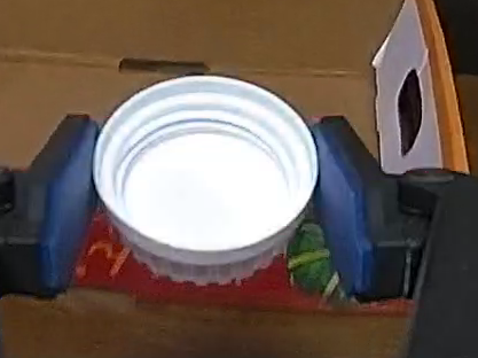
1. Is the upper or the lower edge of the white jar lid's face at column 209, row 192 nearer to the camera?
lower
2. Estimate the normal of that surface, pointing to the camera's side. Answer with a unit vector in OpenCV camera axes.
[0.02, -0.56, -0.83]
